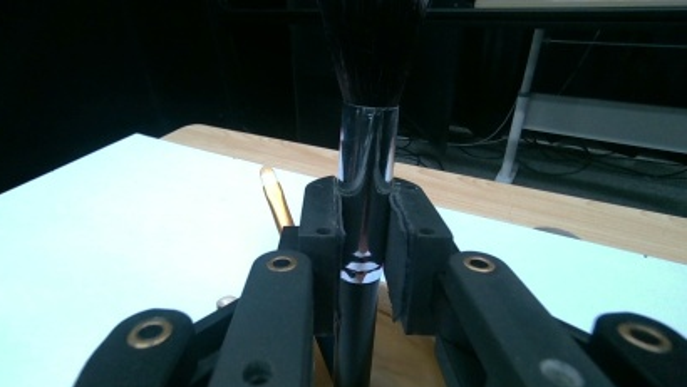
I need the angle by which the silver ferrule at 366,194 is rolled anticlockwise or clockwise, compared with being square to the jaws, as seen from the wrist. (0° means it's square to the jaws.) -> 0 degrees
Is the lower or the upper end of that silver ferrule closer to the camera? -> upper
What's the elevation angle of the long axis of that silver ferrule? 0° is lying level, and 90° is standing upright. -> 73 degrees
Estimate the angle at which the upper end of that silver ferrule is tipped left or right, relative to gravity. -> 4 degrees right
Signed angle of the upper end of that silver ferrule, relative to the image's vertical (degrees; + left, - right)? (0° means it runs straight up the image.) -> -2
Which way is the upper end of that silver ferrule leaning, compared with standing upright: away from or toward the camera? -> away
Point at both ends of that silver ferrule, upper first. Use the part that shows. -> 369,105 and 363,283
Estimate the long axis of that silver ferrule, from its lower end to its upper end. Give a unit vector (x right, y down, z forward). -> [0.01, -0.96, -0.30]
